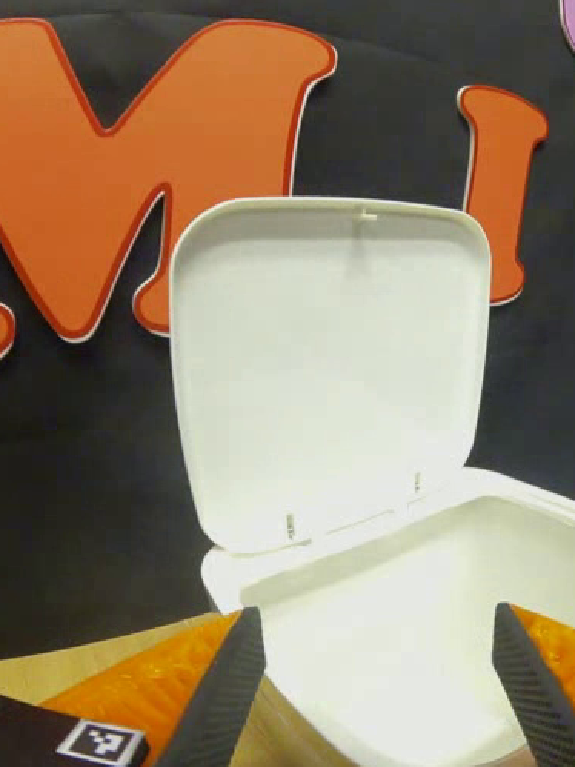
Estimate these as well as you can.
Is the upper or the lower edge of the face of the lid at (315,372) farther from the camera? lower
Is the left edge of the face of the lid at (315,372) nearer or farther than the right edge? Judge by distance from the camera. nearer
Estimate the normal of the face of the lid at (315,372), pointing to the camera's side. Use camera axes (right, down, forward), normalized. [0.43, 0.22, -0.87]
